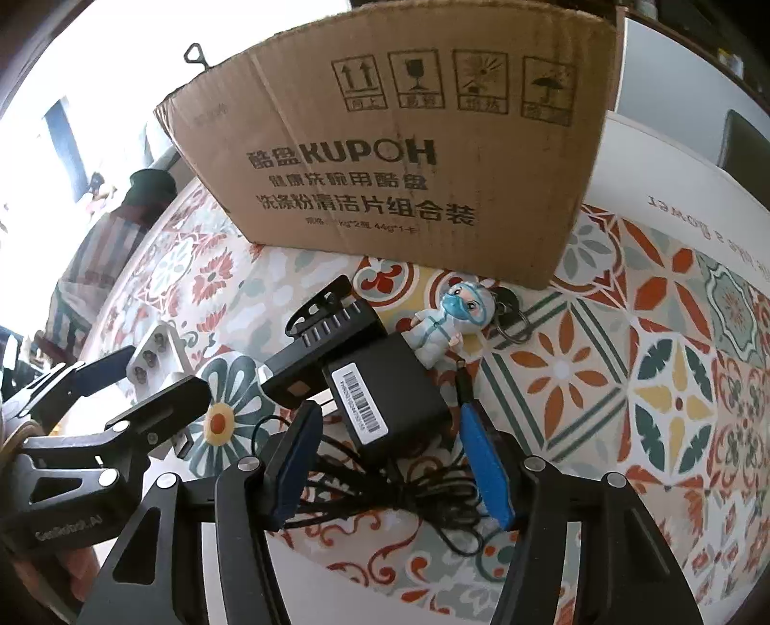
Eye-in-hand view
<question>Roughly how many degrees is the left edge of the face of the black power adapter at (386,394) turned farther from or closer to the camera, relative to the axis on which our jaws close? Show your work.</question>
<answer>Normal (right, down, forward): x=-0.16, y=-0.62, z=-0.77
Line between the fingertips: x=1.00, y=0.00, z=-0.01
Result: Farther from the camera by 9 deg</answer>
